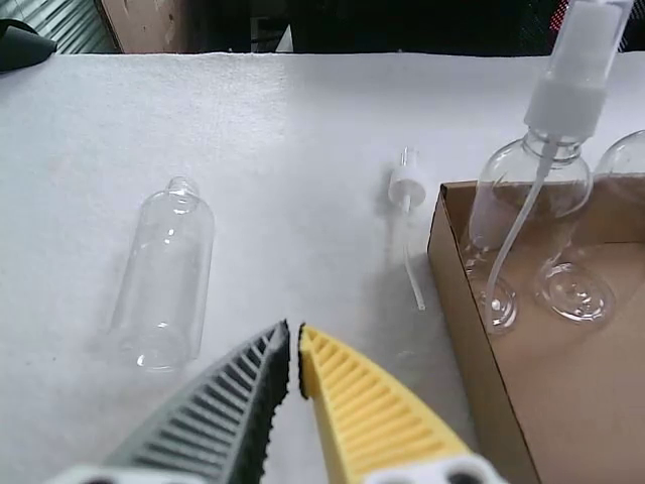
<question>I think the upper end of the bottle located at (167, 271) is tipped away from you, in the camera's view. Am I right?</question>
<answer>yes</answer>
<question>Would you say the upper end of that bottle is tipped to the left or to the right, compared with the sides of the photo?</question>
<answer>to the right</answer>
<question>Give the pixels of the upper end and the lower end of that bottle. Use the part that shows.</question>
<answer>(182, 177) and (151, 369)</answer>
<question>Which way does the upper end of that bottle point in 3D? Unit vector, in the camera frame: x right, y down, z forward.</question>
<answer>[-0.10, -0.74, 0.67]</answer>
